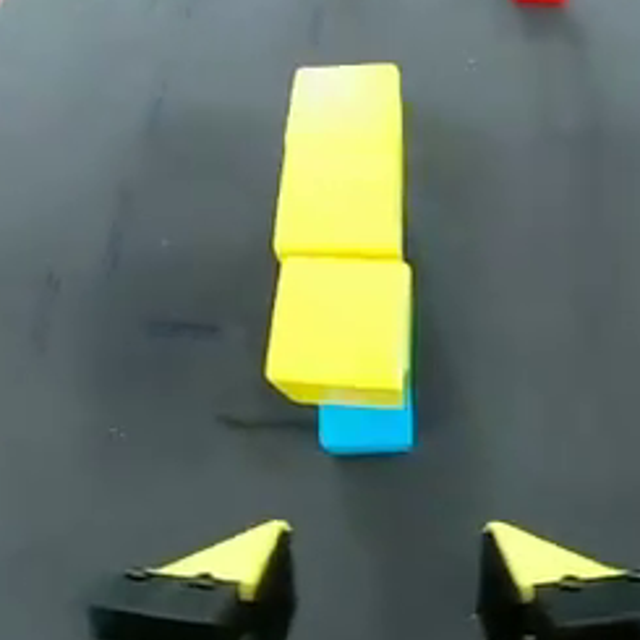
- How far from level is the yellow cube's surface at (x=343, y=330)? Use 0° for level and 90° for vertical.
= 0°
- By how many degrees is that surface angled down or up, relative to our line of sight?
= up by 17°
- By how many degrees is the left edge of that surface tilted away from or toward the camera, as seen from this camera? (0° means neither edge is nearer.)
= away from the camera by 8°
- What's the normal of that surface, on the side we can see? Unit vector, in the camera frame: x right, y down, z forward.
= [-0.17, -0.30, -0.94]
